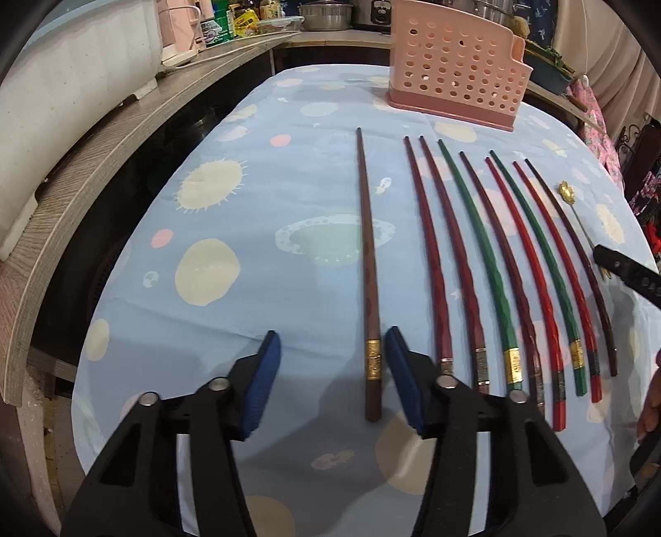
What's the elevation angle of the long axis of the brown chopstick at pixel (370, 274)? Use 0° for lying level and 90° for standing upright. 0°
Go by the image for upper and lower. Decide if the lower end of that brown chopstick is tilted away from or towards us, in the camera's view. Towards us
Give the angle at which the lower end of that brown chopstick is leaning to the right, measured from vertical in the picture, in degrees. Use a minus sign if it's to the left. 3
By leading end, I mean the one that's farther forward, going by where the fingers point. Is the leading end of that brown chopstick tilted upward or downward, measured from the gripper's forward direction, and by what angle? 44° upward
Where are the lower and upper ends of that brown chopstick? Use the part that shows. (373, 421) and (357, 127)
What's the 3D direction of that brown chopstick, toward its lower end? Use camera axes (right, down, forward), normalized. (-0.03, 0.86, -0.50)
